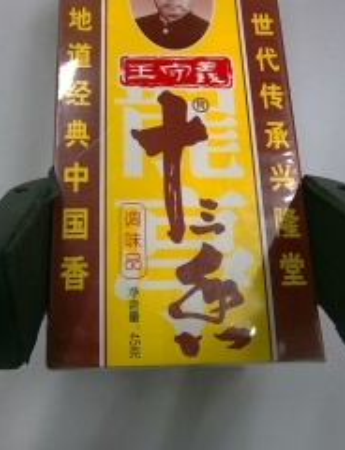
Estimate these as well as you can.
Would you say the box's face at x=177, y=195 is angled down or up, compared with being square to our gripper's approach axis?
Up
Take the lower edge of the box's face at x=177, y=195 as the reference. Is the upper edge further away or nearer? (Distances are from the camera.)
Further away
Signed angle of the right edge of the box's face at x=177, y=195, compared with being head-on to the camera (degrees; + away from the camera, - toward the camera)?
7
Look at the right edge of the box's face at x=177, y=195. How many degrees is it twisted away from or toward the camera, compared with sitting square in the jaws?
Away from the camera by 4°
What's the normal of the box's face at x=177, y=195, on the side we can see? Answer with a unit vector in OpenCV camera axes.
(0.11, -0.27, -0.96)
